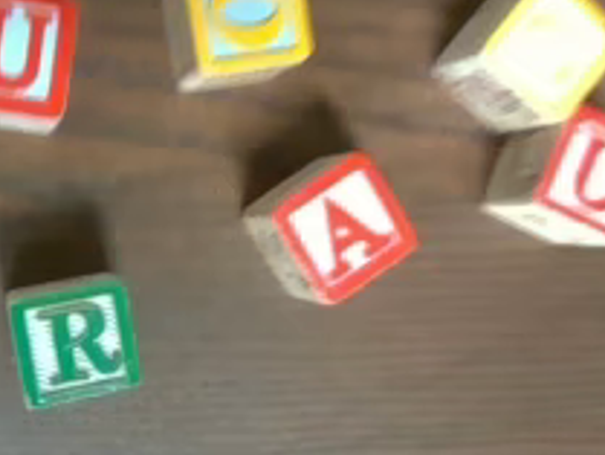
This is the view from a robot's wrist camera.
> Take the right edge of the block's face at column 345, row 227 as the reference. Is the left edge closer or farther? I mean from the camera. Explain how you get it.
Normal (right, down, forward): [0.33, 0.02, -0.95]
Result: closer
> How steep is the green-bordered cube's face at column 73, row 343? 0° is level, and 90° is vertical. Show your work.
Normal (right, down, forward): [0.34, 0.05, -0.94]
Up: [0.33, 0.00, -0.95]
Result: 2 degrees
